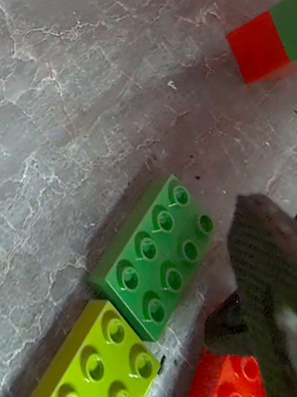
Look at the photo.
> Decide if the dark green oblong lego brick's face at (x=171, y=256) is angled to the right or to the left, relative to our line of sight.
Right.
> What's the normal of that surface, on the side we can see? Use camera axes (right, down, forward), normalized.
[0.50, -0.17, -0.85]
